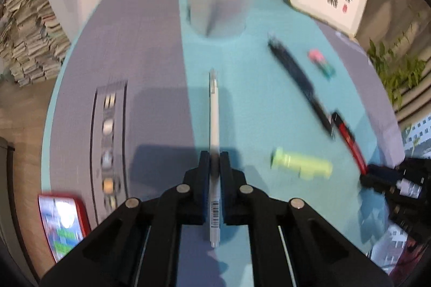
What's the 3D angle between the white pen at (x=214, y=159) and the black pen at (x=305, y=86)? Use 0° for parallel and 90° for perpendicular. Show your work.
Ends: upper (x=214, y=69); lower (x=214, y=247)
Axis, lower to upper (right, down, forward): (0.00, -0.96, 0.27)
Other ends: upper (x=269, y=38); lower (x=334, y=138)
Other axis, lower to upper: (-0.39, -0.90, 0.18)
Result: 23°
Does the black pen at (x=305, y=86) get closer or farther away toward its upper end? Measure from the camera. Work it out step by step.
Ends: upper (x=269, y=38); lower (x=334, y=138)
Axis, lower to upper (right, down, forward): (-0.39, -0.90, 0.18)
Result: Farther away
